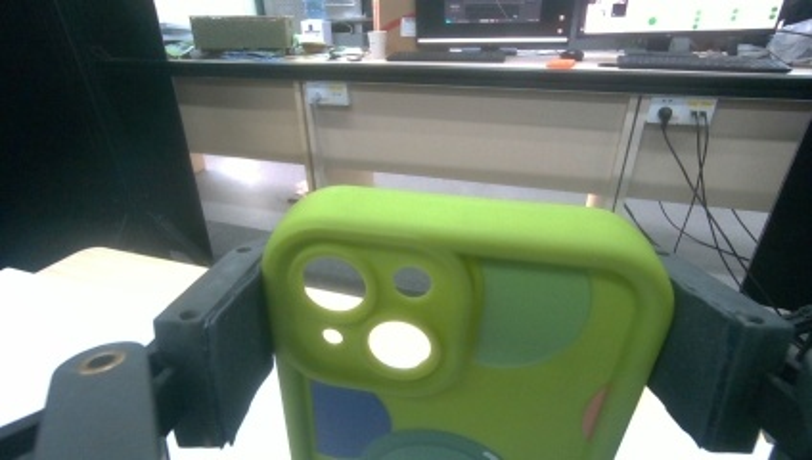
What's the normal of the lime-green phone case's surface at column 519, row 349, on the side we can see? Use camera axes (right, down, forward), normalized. x=-0.11, y=0.34, z=-0.93
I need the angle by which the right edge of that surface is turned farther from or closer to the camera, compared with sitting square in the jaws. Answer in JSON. {"direction": "closer", "degrees": 7}
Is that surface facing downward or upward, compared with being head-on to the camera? down
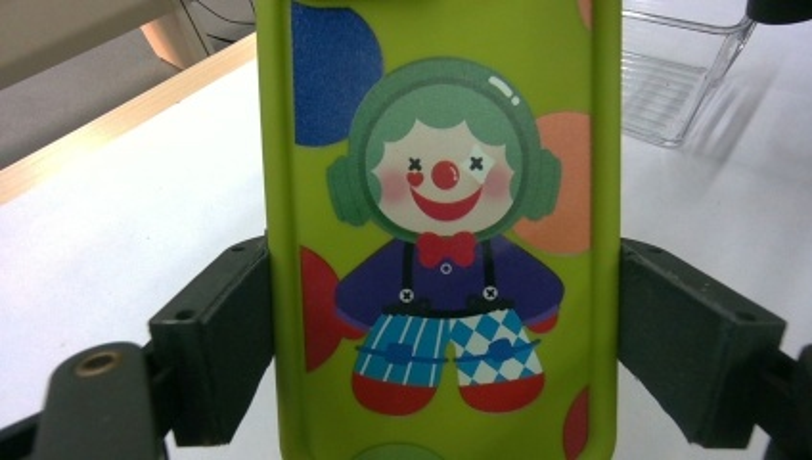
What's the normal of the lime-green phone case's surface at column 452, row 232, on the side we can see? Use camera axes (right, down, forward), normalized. x=0.02, y=0.13, z=-0.99
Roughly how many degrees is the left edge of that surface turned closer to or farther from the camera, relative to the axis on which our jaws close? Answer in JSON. {"direction": "closer", "degrees": 1}
